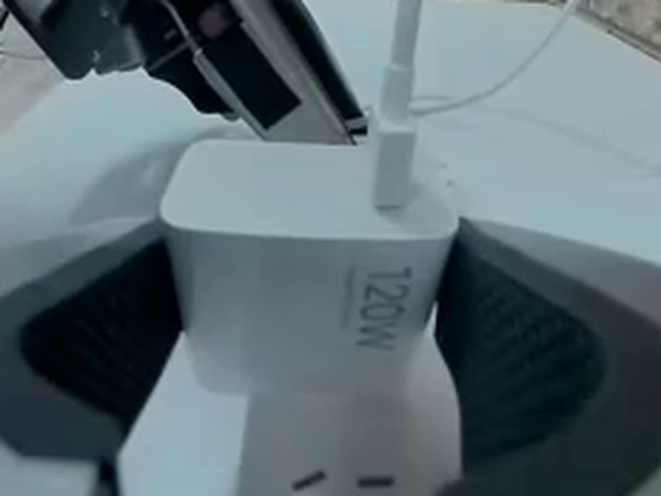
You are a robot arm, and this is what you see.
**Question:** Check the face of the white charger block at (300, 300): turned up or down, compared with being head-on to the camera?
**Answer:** down

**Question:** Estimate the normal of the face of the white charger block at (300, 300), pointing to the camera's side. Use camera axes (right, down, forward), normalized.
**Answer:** (-0.02, 0.76, -0.65)

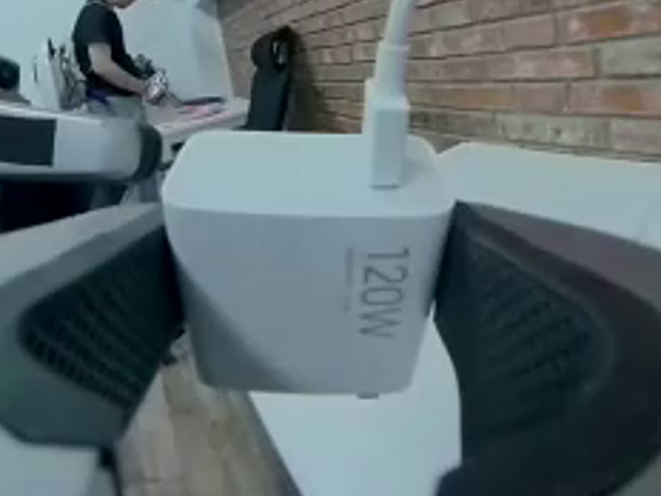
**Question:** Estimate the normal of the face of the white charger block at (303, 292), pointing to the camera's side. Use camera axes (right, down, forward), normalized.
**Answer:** (0.03, 0.70, -0.71)

